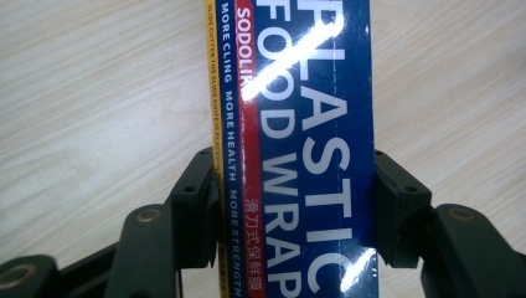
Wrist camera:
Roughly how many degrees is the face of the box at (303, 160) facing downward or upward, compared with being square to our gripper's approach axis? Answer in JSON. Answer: {"direction": "up", "degrees": 20}
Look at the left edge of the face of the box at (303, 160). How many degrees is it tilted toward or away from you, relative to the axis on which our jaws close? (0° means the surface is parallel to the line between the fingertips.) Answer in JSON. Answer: {"direction": "toward", "degrees": 10}
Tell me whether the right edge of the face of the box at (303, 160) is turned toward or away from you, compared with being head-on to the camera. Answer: away
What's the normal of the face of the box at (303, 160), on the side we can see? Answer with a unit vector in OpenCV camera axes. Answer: x=0.17, y=-0.02, z=-0.98
